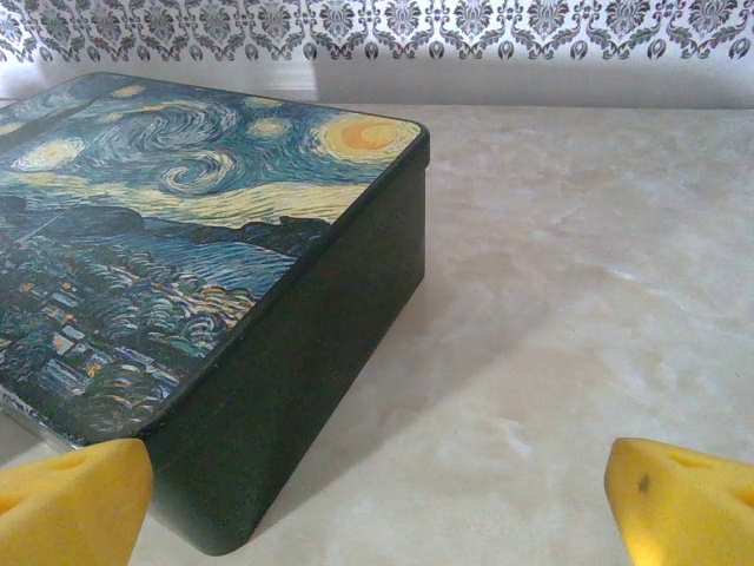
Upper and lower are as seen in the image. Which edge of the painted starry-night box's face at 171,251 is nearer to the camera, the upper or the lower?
the lower edge

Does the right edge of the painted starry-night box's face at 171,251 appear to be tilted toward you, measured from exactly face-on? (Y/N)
Y

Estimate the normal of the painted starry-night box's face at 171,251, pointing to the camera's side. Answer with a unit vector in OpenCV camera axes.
x=-0.07, y=-0.72, z=-0.69

